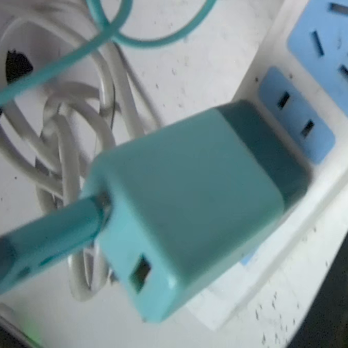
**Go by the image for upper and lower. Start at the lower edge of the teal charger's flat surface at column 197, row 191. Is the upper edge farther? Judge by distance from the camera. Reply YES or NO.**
YES

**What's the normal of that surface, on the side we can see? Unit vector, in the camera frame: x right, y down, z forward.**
(-0.06, -0.45, -0.89)

